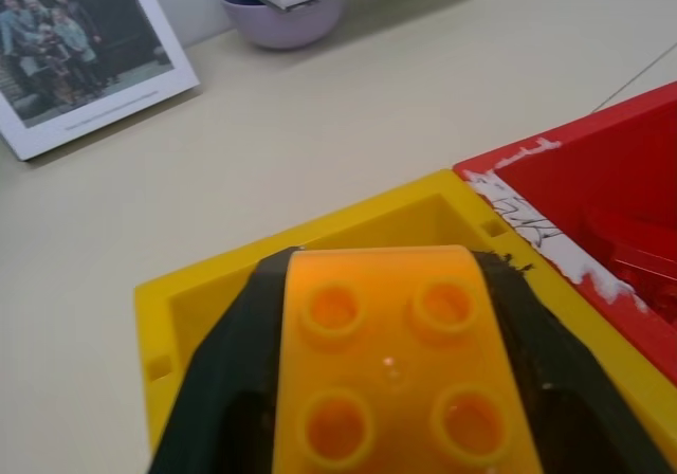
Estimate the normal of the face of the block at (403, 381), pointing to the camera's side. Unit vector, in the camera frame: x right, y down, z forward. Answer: (0.02, -0.47, -0.88)
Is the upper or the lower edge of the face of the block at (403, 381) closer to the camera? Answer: lower
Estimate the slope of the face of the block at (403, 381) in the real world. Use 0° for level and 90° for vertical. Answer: 16°
